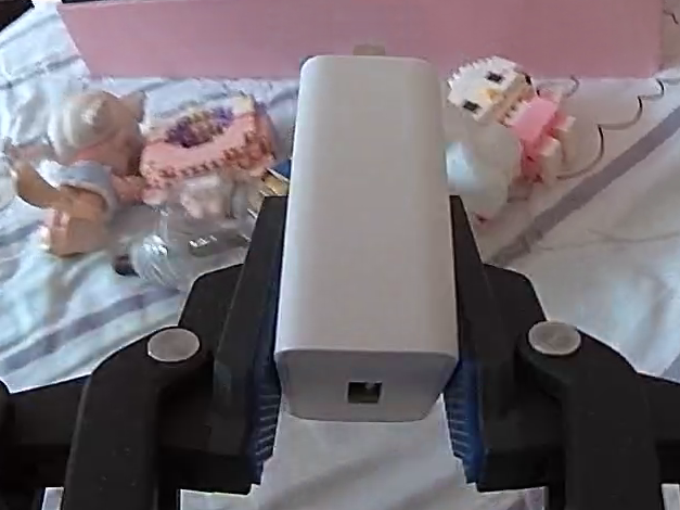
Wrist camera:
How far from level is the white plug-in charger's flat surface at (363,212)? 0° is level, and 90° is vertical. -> 18°
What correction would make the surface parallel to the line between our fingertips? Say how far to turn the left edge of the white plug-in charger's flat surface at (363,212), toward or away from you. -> Turn it away from me by 2°
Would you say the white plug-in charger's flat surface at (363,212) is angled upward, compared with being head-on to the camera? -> Yes
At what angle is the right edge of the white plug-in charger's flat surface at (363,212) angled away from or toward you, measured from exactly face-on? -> Away by 3°
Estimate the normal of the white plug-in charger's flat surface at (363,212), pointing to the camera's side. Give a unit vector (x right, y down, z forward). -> [0.02, -0.45, -0.89]
